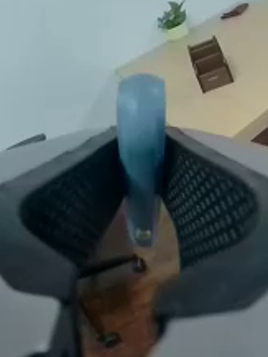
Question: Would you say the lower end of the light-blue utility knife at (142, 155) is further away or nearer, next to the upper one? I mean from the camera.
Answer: further away

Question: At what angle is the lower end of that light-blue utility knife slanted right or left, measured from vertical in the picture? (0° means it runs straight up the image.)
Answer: 0 degrees

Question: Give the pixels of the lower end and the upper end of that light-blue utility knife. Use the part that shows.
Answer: (142, 245) and (142, 73)

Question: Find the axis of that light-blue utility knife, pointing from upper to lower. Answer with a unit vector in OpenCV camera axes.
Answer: x=0.02, y=0.67, z=0.74

